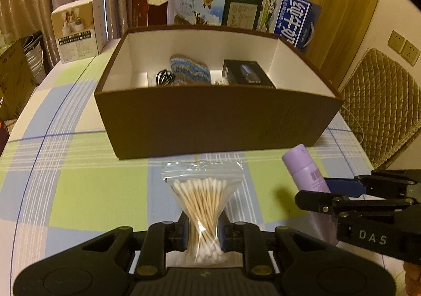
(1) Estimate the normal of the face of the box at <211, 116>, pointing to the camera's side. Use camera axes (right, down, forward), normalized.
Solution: x=0.18, y=0.78, z=-0.60
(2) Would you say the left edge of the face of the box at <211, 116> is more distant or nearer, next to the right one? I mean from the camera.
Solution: nearer
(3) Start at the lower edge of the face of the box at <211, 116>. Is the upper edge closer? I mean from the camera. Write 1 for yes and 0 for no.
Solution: 1
